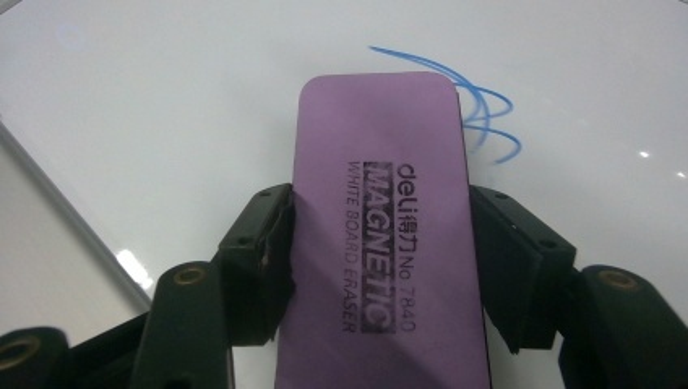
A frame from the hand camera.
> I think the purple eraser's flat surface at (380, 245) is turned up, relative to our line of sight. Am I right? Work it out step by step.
Normal (right, down, forward): [-0.07, -0.28, -0.96]
Result: Yep
